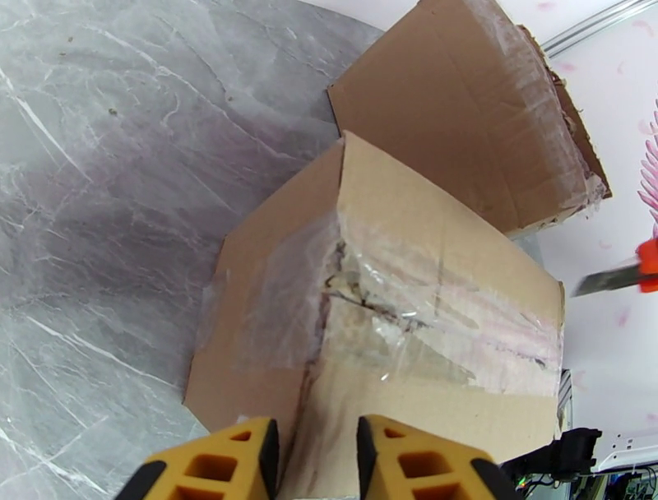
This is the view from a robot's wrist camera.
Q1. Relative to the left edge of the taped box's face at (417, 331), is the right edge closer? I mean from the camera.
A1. No

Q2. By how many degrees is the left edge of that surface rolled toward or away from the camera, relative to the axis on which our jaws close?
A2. 32° toward

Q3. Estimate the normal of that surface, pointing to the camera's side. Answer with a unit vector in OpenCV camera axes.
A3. [0.56, -0.22, -0.80]

